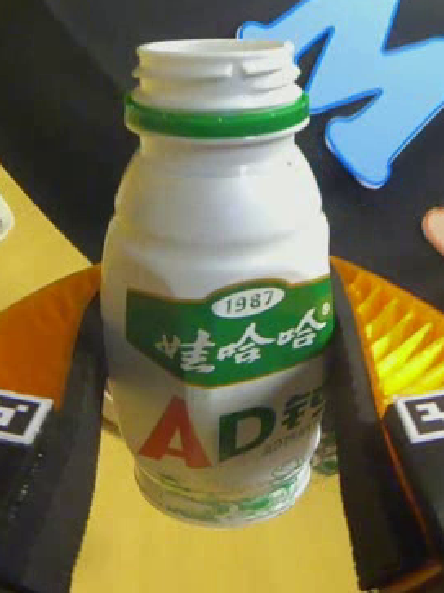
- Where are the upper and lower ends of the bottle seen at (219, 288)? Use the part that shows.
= (215, 39) and (226, 525)
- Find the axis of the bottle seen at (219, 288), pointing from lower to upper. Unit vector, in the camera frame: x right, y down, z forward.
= [-0.01, -0.89, -0.46]
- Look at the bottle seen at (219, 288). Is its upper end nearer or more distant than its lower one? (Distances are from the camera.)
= Nearer
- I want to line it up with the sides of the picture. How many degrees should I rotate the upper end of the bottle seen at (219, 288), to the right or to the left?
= Turn it right by 1°
